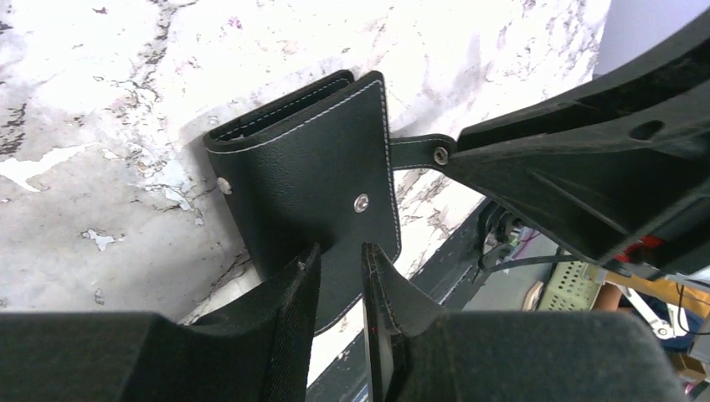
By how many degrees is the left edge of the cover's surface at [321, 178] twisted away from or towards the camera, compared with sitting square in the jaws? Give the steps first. Normal (right, down, forward): (0.70, 0.33, -0.64)
Line between the fingertips: (1.00, 0.00, 0.00)
Result: Towards the camera by 44 degrees.
